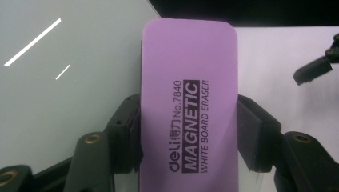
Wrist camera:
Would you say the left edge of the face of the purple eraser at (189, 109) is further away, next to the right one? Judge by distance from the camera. No
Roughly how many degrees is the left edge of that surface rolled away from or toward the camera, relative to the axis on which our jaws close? Toward the camera by 5 degrees
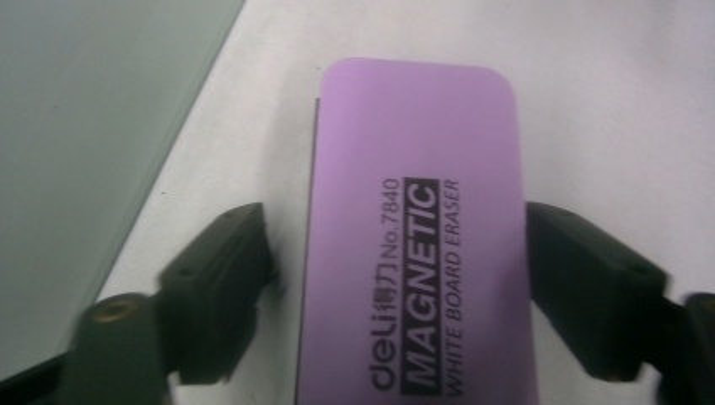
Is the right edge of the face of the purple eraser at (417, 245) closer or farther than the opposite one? Farther
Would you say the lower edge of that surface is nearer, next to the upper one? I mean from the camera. Yes
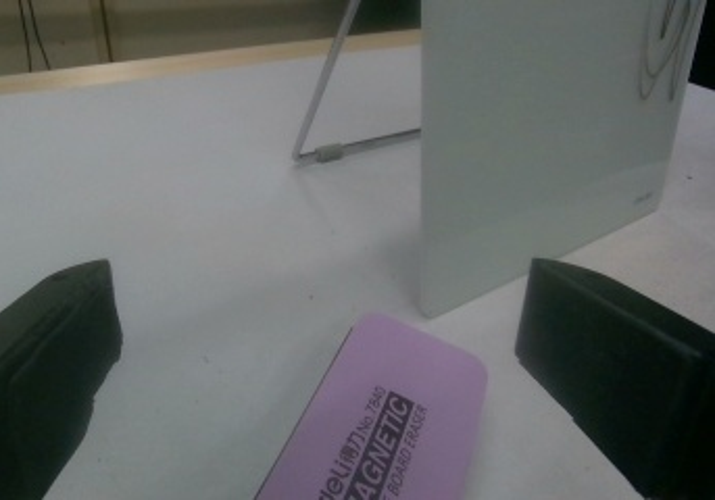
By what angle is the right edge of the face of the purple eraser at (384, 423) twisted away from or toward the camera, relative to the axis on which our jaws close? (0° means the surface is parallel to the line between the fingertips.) Away from the camera by 5 degrees
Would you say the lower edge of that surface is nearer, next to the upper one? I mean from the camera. Yes
